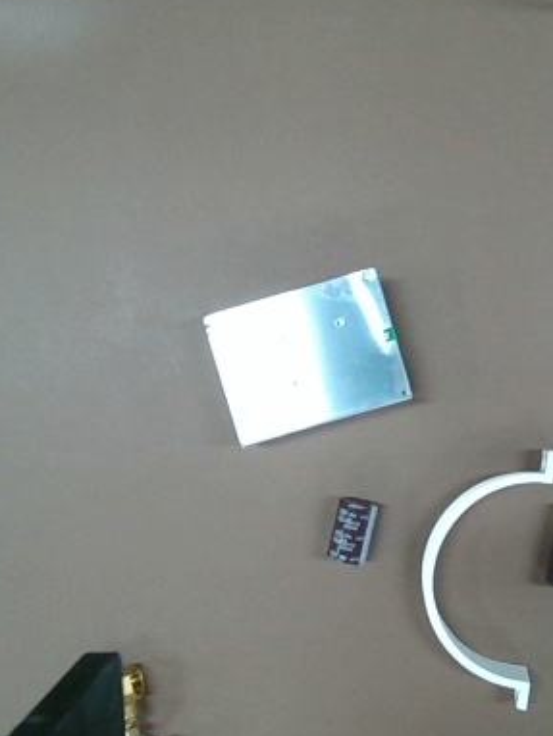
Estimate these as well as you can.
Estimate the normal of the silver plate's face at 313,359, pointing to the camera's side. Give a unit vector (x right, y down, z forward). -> x=-0.13, y=-0.01, z=-0.99
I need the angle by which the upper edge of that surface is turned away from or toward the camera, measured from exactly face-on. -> 1 deg away from the camera.
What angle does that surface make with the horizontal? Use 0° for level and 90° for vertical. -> 2 deg.
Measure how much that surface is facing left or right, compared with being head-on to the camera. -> 5 deg left.
